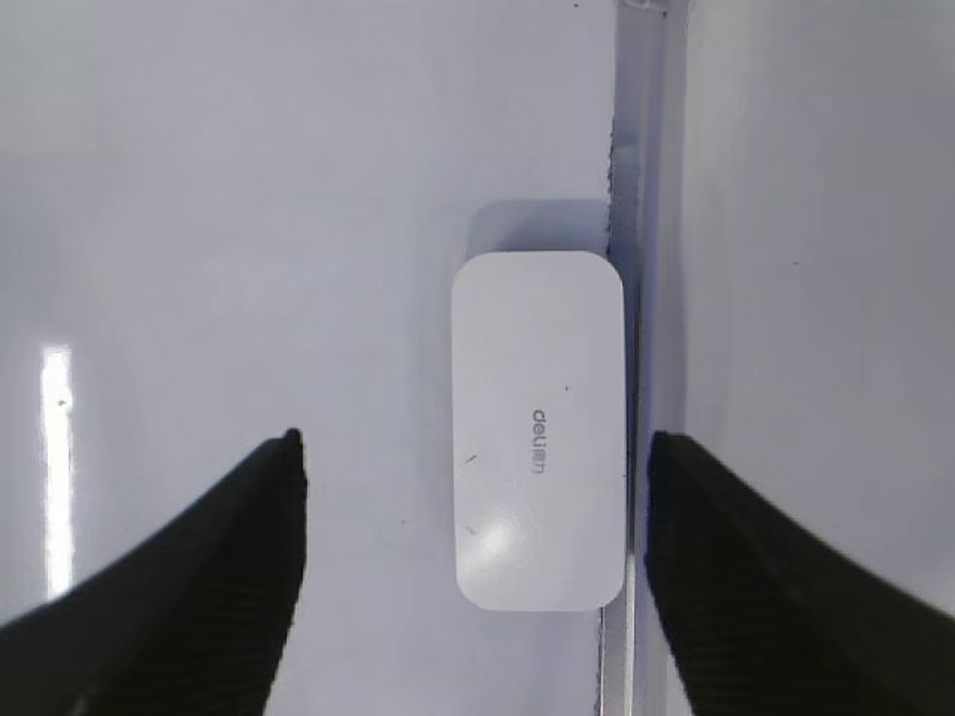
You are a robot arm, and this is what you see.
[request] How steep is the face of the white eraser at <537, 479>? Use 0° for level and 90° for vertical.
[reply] 2 degrees
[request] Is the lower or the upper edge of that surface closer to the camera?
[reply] the upper edge
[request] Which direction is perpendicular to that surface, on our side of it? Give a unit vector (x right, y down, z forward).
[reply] x=-0.07, y=0.16, z=-0.98
